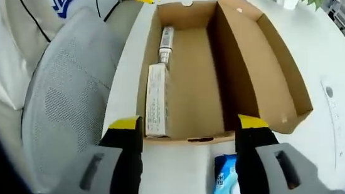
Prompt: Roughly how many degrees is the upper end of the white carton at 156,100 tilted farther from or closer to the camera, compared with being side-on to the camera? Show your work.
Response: Ends: upper 158,63; lower 156,136
Axis, lower to upper (right, down, forward): [-0.01, -0.92, 0.38]
Result: farther from the camera by 23°

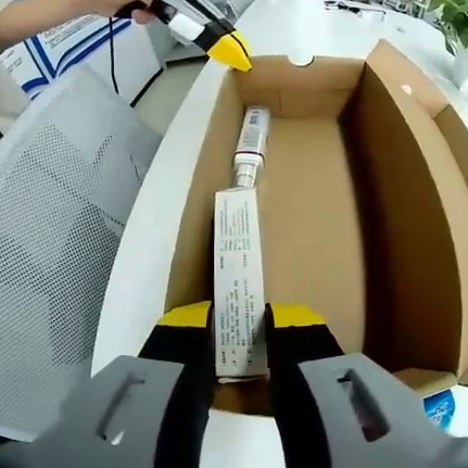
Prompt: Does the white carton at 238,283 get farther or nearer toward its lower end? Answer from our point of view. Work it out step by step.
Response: Ends: lower 239,377; upper 237,188
Axis, upper to lower (right, down, forward): [0.00, 0.91, -0.43]
Result: nearer

